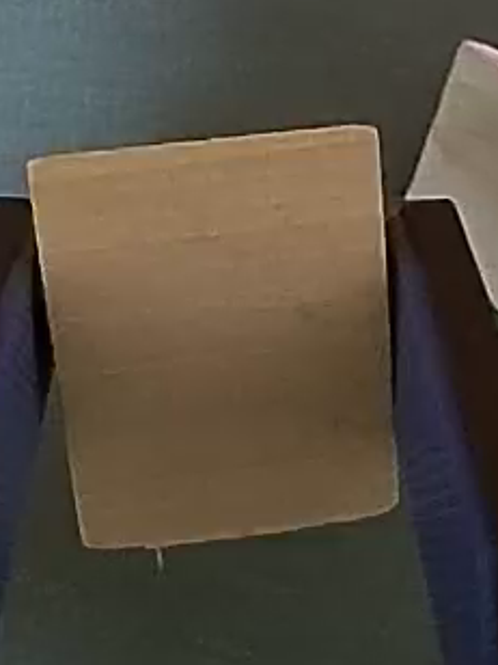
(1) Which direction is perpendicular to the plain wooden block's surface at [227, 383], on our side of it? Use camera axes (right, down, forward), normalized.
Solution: [-0.02, 0.53, -0.85]
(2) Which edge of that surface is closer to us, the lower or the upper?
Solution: upper
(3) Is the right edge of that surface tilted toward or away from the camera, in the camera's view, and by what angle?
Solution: toward by 2 degrees
